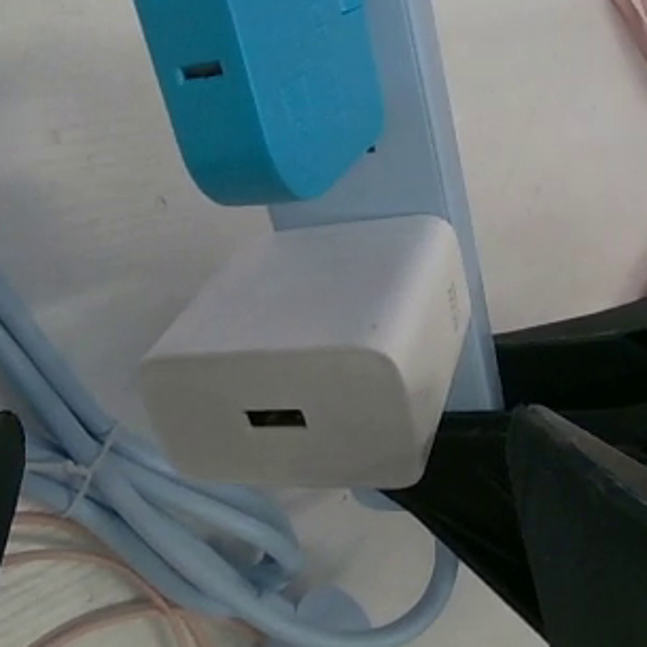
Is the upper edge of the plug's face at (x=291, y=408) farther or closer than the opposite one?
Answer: closer
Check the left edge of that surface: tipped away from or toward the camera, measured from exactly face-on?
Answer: away
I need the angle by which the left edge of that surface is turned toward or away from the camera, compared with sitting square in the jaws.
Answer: away by 17°
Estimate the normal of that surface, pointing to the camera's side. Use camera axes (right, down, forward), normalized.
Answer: (-0.27, 0.52, -0.81)
